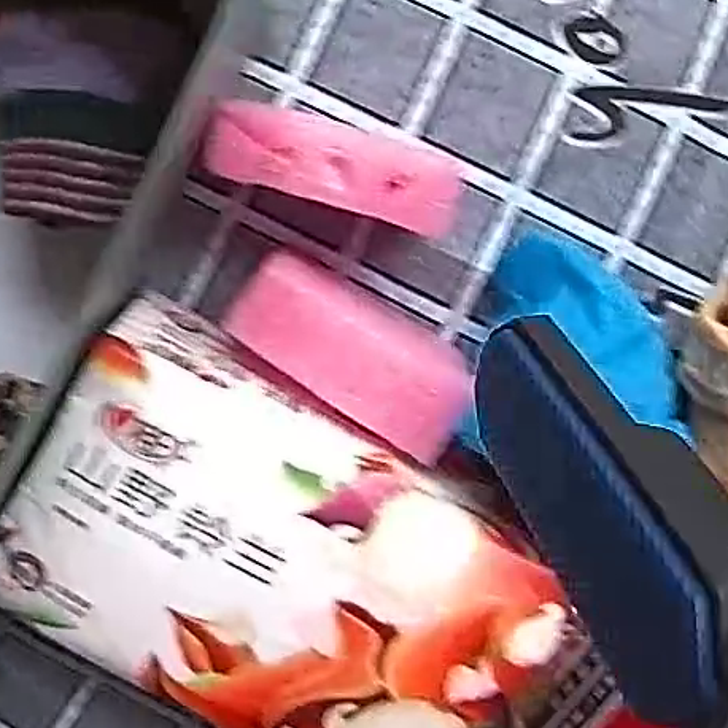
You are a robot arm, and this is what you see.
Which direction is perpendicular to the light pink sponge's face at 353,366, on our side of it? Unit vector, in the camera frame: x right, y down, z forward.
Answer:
(-0.04, 0.18, -0.98)
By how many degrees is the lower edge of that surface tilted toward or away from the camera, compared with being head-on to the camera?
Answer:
away from the camera by 11 degrees
